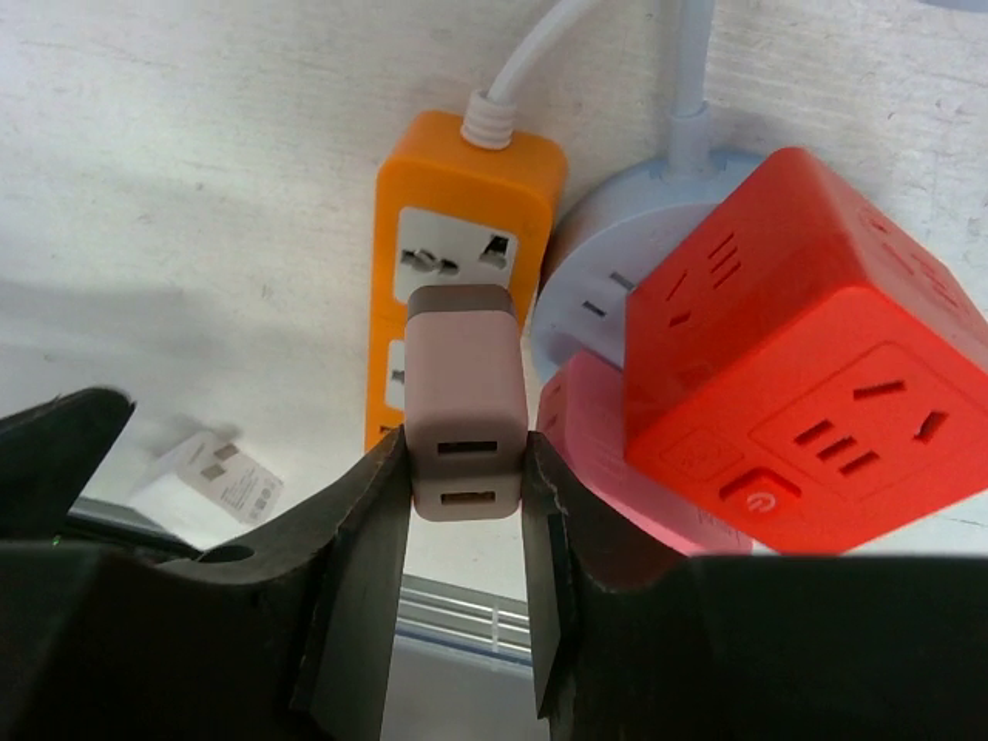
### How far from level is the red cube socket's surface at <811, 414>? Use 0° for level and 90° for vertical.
2°

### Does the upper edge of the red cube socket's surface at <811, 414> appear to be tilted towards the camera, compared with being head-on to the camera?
yes

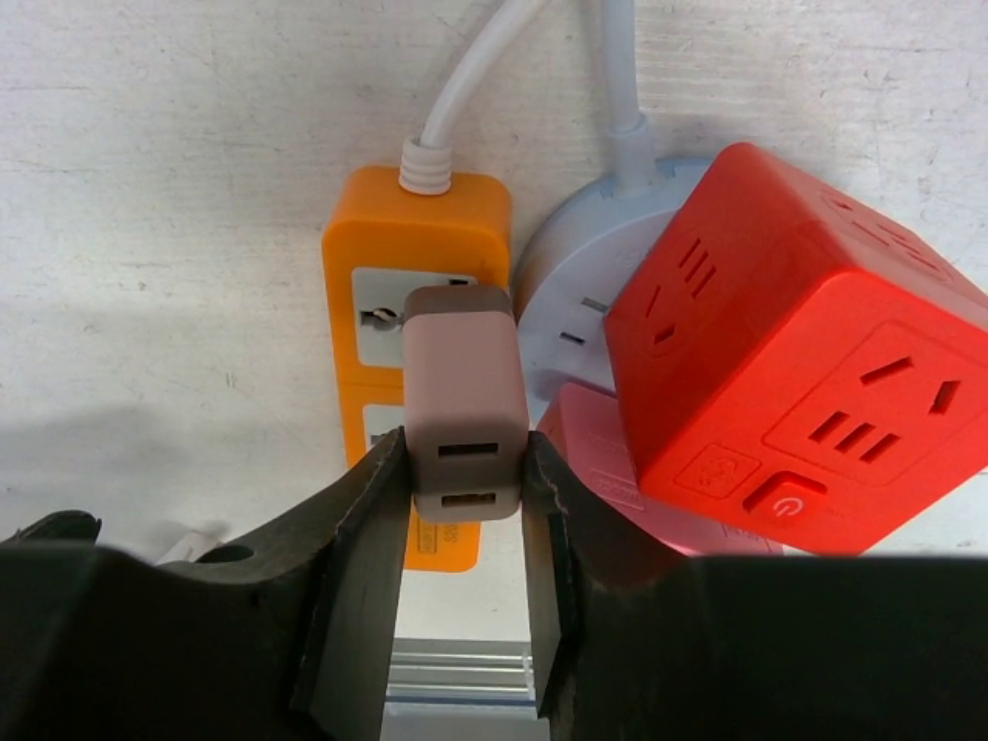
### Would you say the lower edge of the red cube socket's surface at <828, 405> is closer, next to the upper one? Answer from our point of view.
no

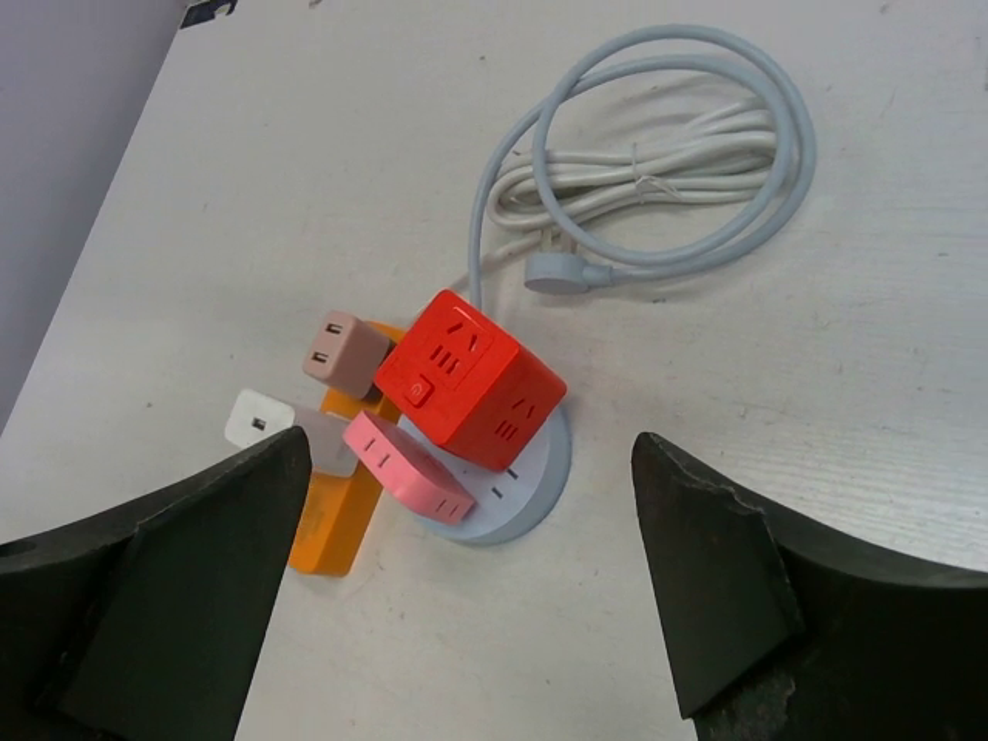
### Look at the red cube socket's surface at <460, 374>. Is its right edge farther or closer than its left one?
closer

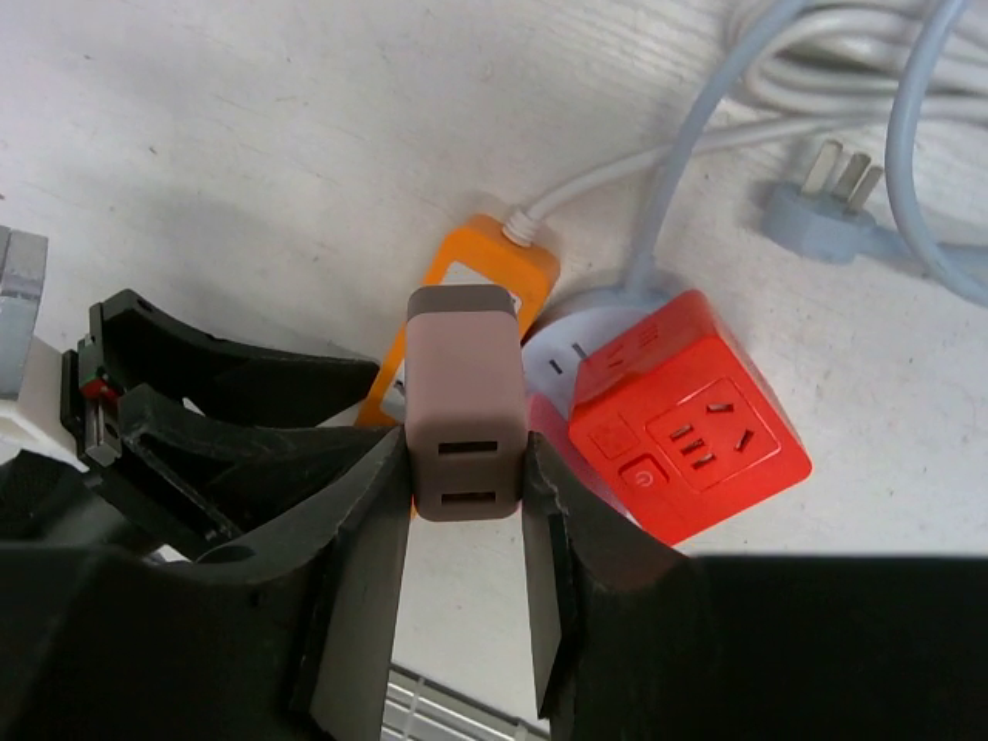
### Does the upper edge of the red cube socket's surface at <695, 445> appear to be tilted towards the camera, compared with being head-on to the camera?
yes

